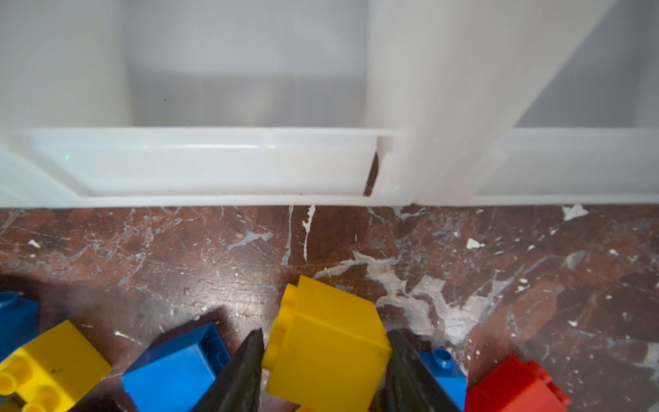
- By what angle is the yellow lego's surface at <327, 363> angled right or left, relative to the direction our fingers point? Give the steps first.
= Normal (right, down, forward): x=0.05, y=0.04, z=-1.00
Fingers: x=-0.02, y=-0.44, z=0.90
Result: Right by 2°.
